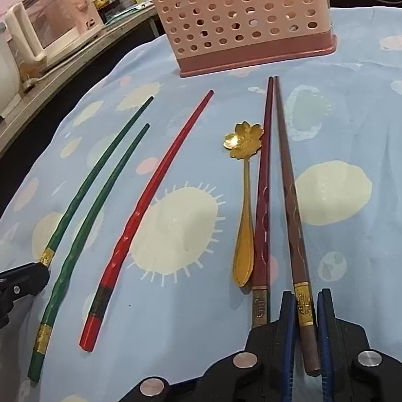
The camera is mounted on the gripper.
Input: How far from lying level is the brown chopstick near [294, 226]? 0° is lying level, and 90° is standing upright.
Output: 1 degree
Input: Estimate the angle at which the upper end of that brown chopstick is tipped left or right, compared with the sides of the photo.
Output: Left by 7 degrees
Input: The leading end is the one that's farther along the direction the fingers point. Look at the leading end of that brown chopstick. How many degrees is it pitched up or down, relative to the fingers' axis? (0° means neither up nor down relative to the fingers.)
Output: Up by 38 degrees
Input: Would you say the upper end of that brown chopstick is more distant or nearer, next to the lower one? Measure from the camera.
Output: More distant
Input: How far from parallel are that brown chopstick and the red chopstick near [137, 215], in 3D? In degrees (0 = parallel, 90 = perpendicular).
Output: 15 degrees
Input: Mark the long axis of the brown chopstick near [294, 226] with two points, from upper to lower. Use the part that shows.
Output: [275, 76] and [315, 376]
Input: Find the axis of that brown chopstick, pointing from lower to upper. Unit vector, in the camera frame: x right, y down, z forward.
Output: (0.10, -0.73, 0.68)
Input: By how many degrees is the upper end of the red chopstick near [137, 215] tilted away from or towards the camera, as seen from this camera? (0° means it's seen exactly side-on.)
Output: Away by 33 degrees
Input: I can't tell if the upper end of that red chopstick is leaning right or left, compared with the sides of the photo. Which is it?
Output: Right
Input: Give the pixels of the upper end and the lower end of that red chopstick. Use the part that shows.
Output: [212, 90] and [84, 350]
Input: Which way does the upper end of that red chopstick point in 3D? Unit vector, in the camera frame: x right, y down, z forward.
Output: (0.33, -0.77, 0.55)
